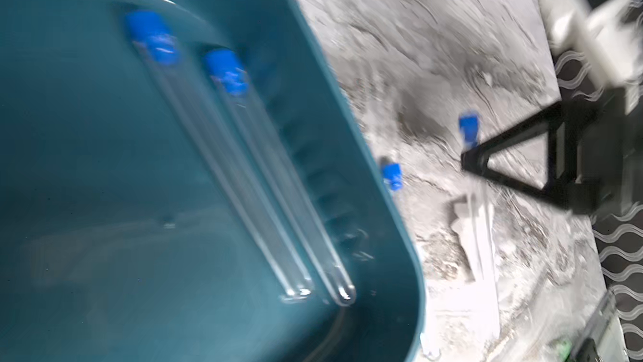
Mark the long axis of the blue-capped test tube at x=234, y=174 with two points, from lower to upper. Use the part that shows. x=305, y=297 and x=141, y=9
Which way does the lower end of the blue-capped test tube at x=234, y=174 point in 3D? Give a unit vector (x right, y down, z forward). (0.44, 0.90, 0.00)
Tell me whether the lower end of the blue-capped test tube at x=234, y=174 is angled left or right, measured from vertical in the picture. right
